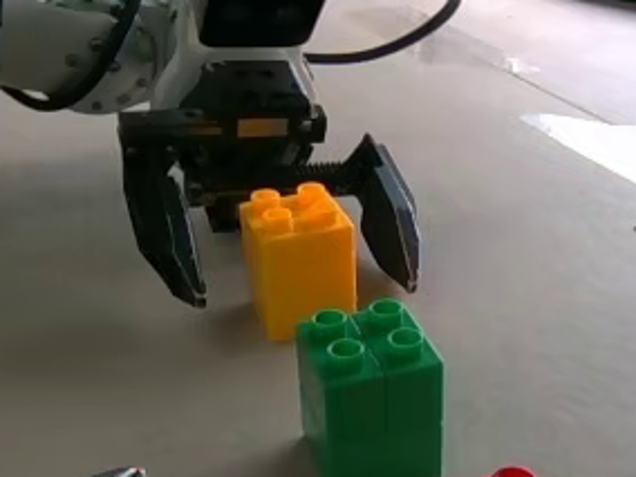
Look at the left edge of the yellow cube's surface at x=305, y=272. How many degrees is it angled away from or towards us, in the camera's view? 16° towards
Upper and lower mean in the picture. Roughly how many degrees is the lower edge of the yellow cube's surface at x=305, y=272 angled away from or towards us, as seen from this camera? 30° away
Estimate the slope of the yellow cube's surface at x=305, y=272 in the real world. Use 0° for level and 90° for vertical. 87°
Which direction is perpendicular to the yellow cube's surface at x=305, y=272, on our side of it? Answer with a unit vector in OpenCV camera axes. x=0.25, y=0.46, z=-0.85
